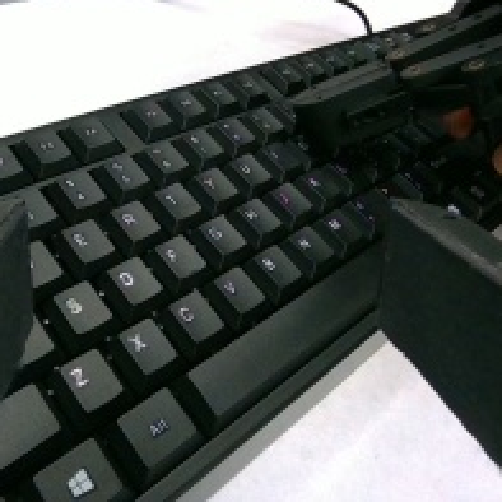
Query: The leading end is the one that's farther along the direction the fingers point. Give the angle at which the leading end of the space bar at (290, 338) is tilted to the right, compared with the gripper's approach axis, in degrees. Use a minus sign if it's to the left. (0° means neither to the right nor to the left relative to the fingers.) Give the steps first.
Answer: Ends: right (390, 261); left (191, 414)
Axis, left to right (right, down, forward): (0.66, -0.39, 0.65)
Fingers: (-0.15, -0.39, 0.91)
Result: 49
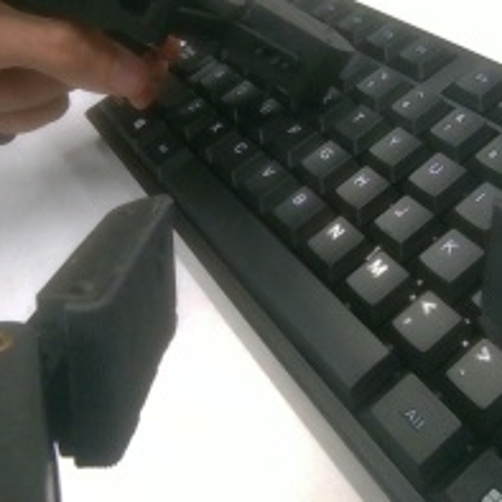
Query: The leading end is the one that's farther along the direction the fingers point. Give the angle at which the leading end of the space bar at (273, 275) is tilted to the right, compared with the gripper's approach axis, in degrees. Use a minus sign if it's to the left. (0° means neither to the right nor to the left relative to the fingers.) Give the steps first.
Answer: Ends: upper (174, 167); lower (377, 387)
Axis, lower to upper (right, down, forward): (-0.52, -0.57, 0.64)
Fingers: (0.04, -0.40, 0.92)
Result: -35
